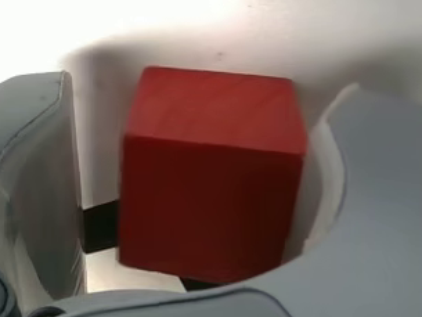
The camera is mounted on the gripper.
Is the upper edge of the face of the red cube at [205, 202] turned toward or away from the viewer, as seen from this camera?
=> Toward
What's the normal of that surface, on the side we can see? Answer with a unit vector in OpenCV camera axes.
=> (-0.06, 0.41, -0.91)
